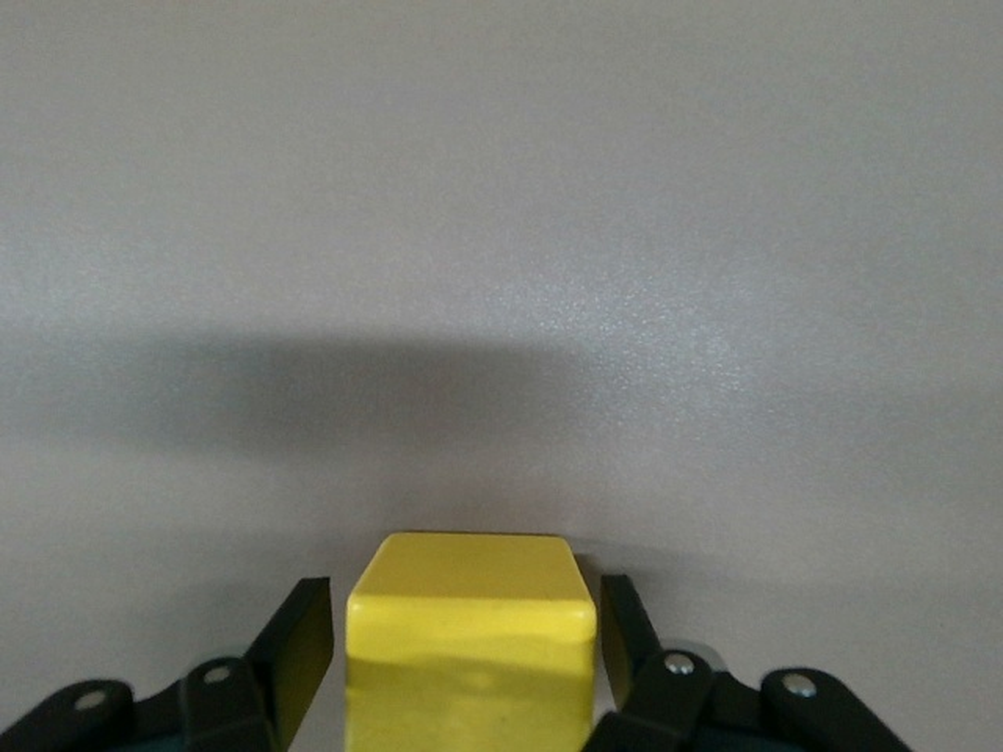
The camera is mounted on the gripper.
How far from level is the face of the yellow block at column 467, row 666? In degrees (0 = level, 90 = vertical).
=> 2°
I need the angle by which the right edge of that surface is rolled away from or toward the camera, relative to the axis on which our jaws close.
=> 2° away
